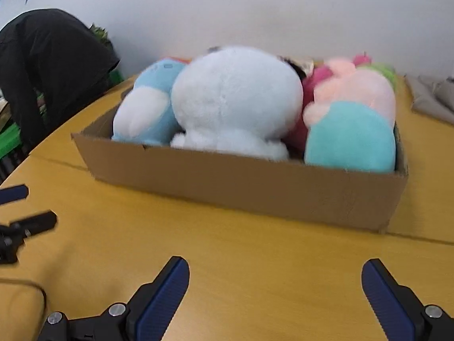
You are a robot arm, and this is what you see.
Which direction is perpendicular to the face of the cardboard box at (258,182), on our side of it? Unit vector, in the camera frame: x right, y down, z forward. [-0.36, 0.68, -0.63]
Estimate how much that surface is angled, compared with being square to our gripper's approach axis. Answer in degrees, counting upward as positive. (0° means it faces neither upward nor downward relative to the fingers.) -34
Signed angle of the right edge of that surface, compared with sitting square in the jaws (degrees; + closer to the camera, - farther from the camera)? 14
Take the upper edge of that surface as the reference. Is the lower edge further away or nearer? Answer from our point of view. Further away.
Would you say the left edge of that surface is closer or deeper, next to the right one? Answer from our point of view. Deeper.
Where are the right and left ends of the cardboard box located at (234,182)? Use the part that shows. (402,210) and (68,155)
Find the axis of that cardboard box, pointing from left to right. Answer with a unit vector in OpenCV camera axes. [0.92, 0.14, -0.37]
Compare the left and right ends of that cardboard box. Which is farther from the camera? The left end.
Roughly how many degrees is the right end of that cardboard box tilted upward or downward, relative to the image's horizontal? 9° downward.
